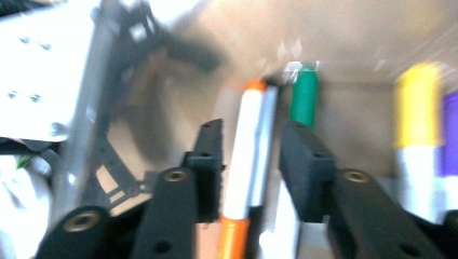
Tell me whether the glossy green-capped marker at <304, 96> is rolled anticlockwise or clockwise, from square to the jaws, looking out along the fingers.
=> clockwise
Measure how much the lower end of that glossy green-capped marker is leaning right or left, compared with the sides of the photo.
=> 7 degrees left
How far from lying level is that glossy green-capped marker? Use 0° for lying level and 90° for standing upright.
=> 10 degrees
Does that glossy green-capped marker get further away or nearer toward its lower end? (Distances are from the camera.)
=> nearer
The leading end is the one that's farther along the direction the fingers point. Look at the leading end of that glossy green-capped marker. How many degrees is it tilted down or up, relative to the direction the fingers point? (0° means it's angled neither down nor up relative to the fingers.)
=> 58 degrees up
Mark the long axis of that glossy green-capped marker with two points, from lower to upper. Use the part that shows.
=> <301, 127> and <308, 65>
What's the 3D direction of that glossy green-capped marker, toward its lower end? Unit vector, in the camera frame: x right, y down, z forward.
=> (-0.19, 0.95, -0.24)
